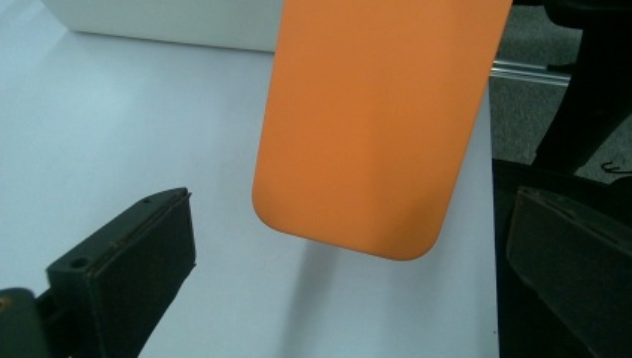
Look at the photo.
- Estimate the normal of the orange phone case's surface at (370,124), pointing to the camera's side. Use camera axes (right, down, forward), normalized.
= (-0.14, 0.20, -0.97)
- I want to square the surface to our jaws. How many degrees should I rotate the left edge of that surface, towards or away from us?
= Turn it towards us by 8°.
